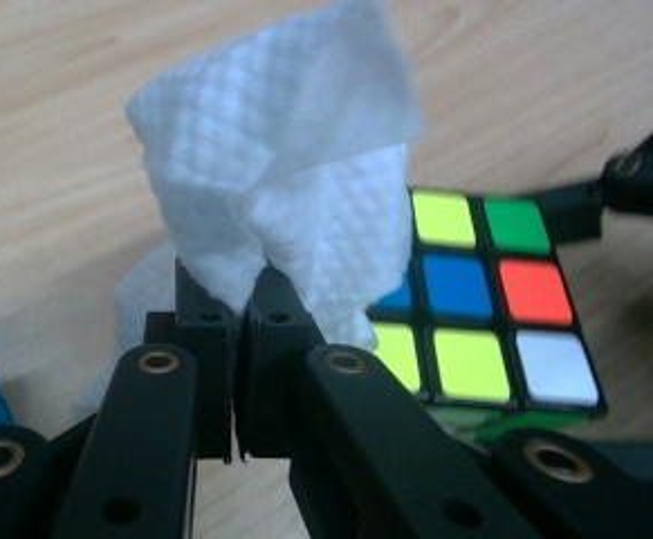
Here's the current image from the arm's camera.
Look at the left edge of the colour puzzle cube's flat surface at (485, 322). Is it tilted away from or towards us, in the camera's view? towards
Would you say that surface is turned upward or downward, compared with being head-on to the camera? up
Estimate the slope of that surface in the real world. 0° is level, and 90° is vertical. 4°
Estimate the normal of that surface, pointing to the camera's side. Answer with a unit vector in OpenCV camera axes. (0.25, -0.50, -0.83)
